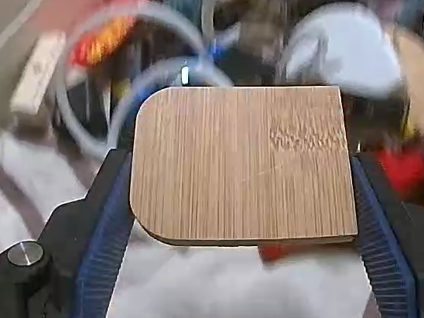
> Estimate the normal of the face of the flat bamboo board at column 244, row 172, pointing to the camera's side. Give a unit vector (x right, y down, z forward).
(-0.04, -0.34, -0.94)
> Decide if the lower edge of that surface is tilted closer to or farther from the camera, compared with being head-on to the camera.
Closer.
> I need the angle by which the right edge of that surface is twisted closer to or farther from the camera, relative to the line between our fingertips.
0°.
